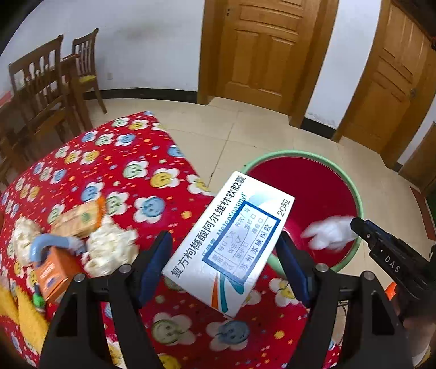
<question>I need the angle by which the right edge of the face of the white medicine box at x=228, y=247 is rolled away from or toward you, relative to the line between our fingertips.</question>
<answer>1° toward me</answer>
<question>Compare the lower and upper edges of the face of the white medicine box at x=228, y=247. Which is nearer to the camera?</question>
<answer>The lower edge</answer>
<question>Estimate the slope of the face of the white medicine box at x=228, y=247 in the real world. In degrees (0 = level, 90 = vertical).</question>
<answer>9°</answer>
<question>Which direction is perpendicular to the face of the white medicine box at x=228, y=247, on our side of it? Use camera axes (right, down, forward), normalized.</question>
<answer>(-0.05, -0.53, -0.85)</answer>
